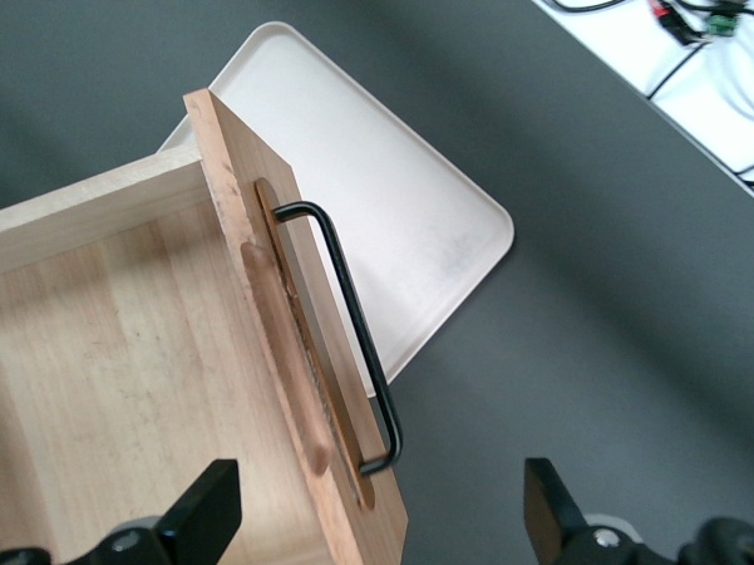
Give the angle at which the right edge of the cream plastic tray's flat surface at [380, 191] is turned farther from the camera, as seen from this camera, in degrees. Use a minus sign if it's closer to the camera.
-9
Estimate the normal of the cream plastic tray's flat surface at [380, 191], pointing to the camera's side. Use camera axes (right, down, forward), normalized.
(-0.17, -0.02, -0.99)
